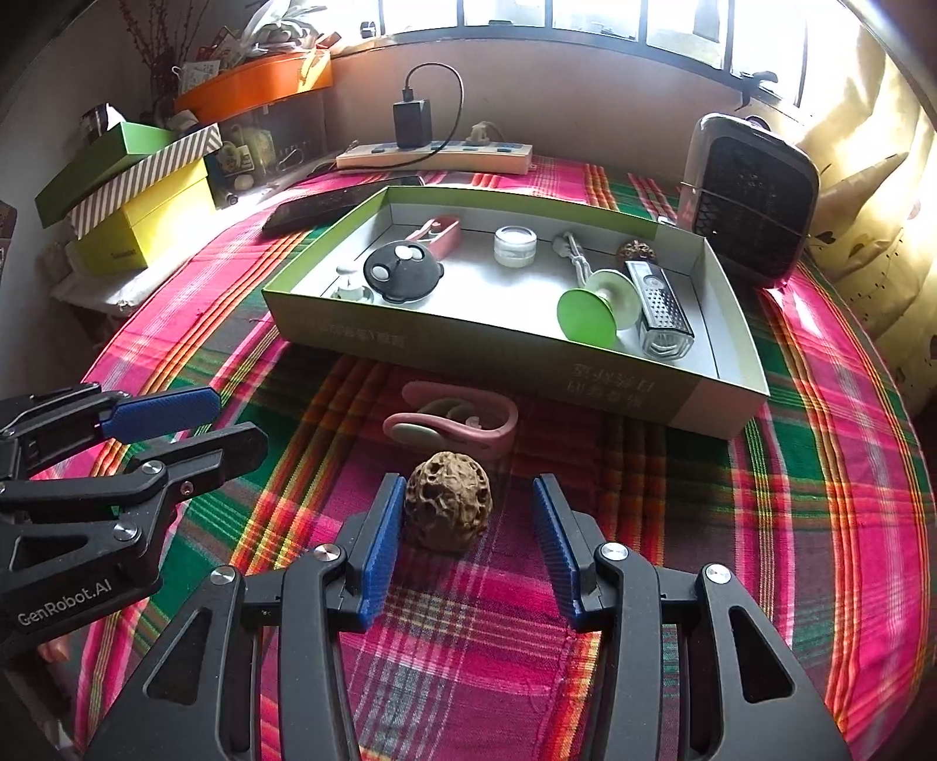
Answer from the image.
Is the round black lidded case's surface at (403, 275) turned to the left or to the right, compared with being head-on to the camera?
to the right
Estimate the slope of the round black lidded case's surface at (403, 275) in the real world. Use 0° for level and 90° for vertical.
30°
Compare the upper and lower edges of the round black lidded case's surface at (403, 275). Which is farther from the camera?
the upper edge
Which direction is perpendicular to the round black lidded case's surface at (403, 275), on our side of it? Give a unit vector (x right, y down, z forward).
x=0.38, y=-0.32, z=-0.87
